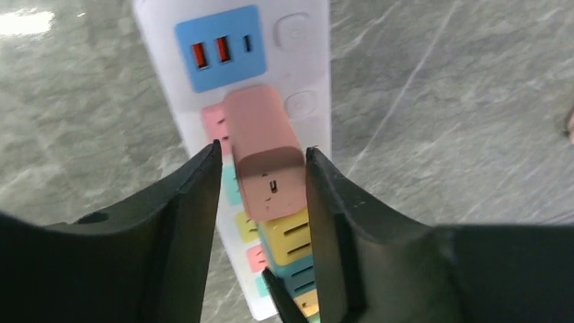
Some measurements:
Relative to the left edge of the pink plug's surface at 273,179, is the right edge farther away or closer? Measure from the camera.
Farther away.
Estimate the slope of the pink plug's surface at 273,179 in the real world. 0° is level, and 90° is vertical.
10 deg.
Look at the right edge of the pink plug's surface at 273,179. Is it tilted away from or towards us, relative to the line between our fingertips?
Away from us.
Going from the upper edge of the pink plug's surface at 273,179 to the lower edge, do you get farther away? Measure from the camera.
Yes.
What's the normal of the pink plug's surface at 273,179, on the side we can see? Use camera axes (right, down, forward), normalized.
x=0.31, y=0.57, z=-0.76
